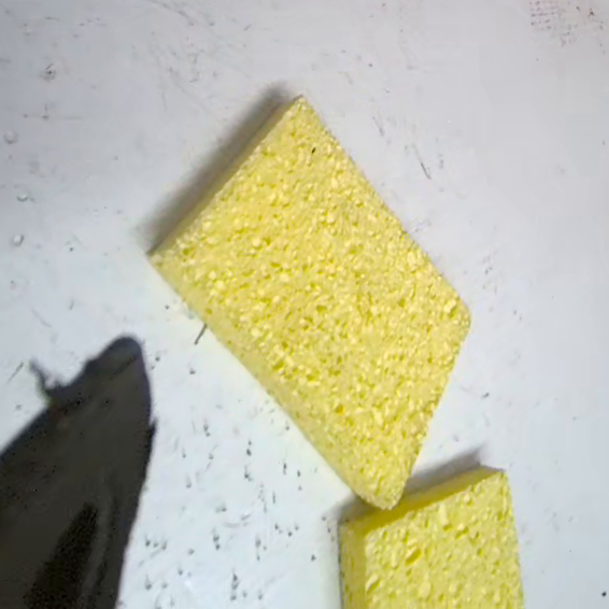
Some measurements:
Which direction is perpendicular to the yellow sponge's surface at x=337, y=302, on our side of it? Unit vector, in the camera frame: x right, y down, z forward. x=0.55, y=-0.06, z=-0.83
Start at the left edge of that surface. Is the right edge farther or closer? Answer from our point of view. Farther
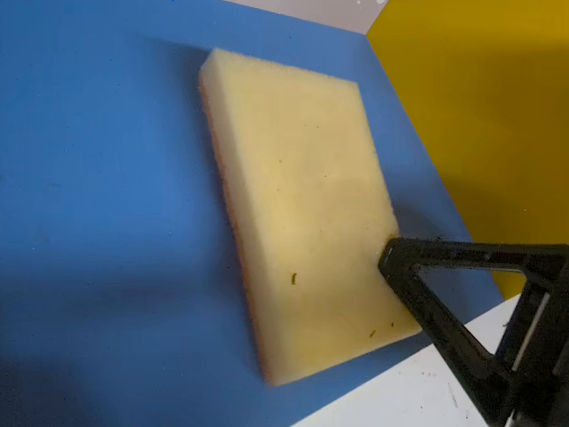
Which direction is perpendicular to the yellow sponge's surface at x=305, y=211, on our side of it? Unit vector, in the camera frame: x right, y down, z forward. x=0.44, y=-0.31, z=-0.84
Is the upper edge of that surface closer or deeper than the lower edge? Deeper
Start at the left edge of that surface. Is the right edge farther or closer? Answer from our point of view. Farther
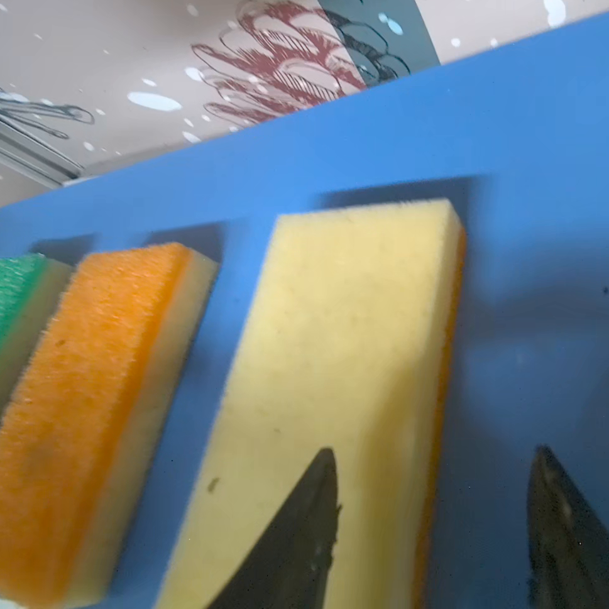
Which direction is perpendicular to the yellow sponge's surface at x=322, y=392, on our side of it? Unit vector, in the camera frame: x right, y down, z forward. x=-0.60, y=-0.33, z=-0.73
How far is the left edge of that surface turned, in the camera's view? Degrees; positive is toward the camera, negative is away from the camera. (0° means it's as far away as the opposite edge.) -35
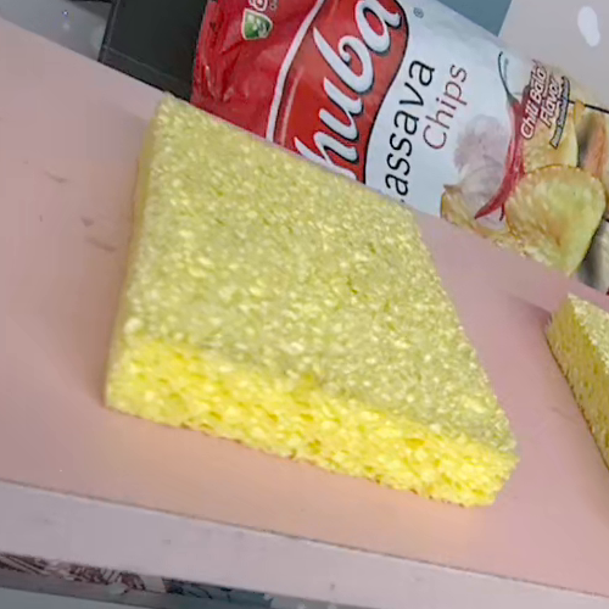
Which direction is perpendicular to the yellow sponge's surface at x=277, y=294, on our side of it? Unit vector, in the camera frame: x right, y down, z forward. x=0.39, y=-0.83, z=-0.39
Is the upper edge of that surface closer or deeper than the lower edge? Deeper
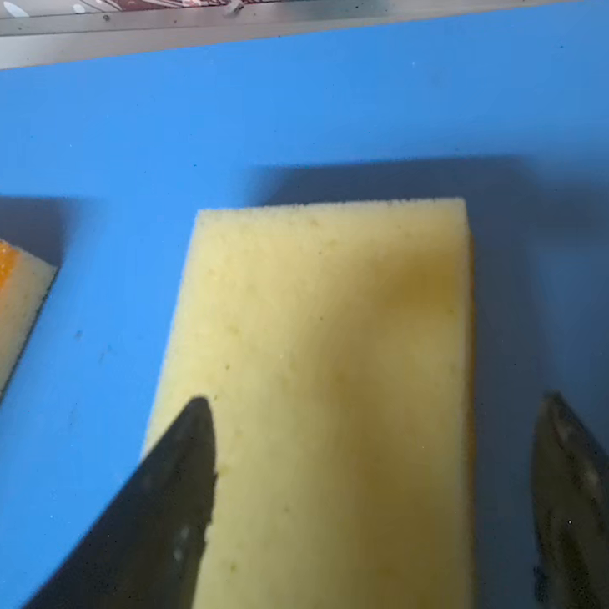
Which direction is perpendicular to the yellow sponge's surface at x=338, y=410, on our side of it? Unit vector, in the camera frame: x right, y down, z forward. x=-0.34, y=-0.26, z=-0.90
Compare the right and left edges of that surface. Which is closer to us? Right
